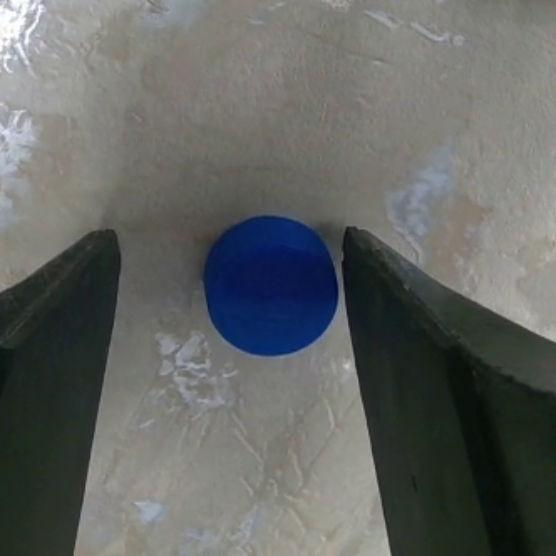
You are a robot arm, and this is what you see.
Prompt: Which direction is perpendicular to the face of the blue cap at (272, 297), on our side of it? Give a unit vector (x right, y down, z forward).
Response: x=0.13, y=0.41, z=-0.90

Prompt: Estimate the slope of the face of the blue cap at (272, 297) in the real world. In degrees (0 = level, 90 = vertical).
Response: 4°

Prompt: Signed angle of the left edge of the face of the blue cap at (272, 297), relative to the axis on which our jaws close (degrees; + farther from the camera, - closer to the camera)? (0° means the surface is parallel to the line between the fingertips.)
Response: -4

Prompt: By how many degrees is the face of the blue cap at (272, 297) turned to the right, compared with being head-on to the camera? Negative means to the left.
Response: 8

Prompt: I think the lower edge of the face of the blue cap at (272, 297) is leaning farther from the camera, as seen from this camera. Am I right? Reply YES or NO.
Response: YES

